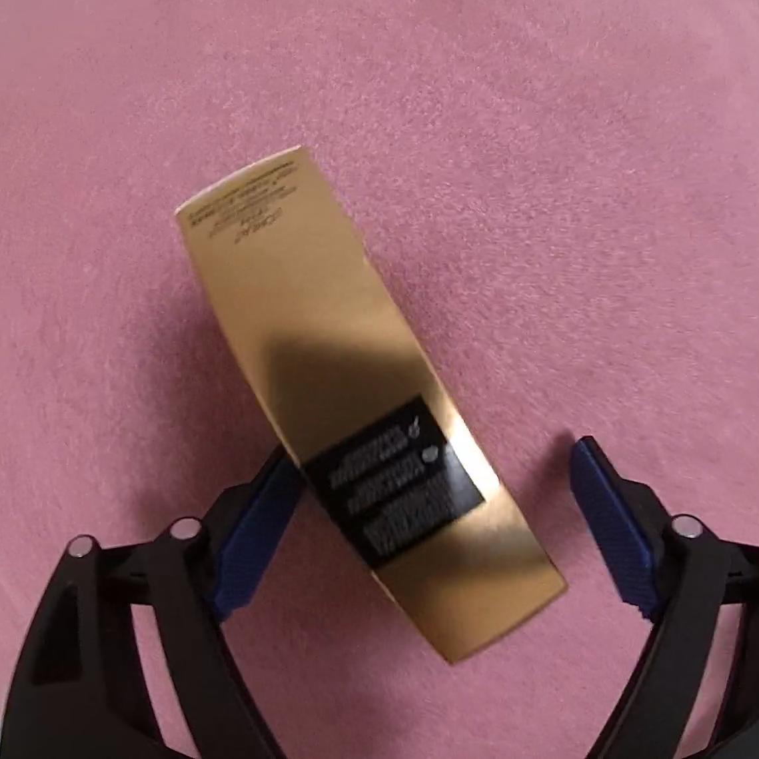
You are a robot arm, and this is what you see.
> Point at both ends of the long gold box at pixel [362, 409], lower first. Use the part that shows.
[512, 630] and [237, 171]
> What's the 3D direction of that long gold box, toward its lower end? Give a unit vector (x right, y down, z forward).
x=0.51, y=0.86, z=-0.02
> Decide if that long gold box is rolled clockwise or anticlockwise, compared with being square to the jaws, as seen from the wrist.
anticlockwise
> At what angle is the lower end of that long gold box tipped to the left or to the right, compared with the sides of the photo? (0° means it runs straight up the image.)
31 degrees to the right
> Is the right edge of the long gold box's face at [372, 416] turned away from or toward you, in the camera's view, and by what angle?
2 degrees away from me
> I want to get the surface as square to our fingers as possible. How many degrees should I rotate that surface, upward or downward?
turn it 24 degrees downward
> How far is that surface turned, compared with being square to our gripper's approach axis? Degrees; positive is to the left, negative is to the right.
-12
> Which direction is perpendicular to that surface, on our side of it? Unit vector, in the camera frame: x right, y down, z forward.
x=0.06, y=-0.05, z=-1.00
